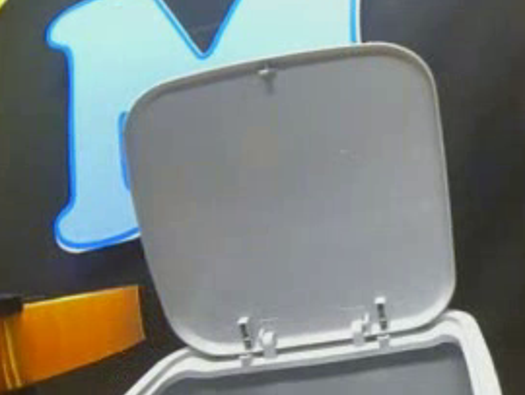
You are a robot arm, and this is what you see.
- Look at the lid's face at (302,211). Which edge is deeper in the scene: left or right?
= Left
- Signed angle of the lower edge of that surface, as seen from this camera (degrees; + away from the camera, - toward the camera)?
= 12
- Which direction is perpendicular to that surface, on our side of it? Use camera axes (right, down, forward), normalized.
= (-0.22, 0.18, -0.96)
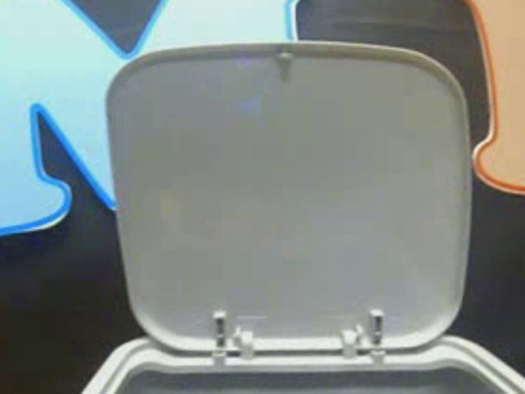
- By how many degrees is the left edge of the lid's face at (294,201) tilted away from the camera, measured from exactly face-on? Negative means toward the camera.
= -5
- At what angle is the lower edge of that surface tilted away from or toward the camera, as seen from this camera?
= 6 deg away
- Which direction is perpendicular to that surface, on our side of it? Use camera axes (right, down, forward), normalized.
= (0.03, 0.09, -1.00)
